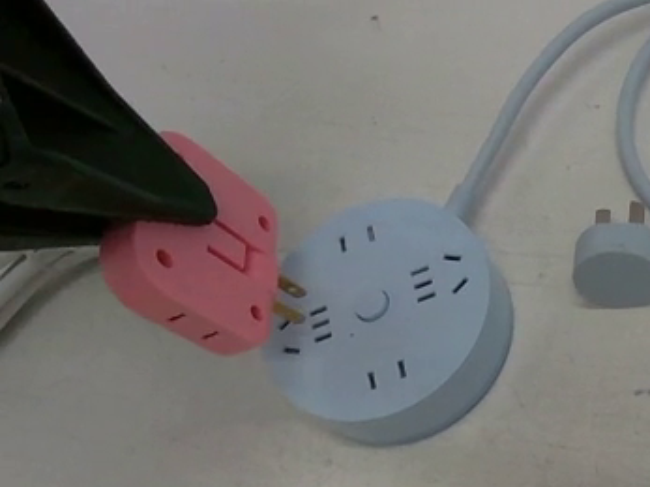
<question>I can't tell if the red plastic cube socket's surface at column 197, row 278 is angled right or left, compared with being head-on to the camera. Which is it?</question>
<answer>Right</answer>
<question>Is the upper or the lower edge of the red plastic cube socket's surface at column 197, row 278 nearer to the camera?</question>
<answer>Lower</answer>
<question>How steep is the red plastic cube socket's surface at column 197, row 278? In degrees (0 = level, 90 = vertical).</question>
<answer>77°</answer>
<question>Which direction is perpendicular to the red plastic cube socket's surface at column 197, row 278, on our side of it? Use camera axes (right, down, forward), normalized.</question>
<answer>x=0.75, y=-0.35, z=-0.56</answer>
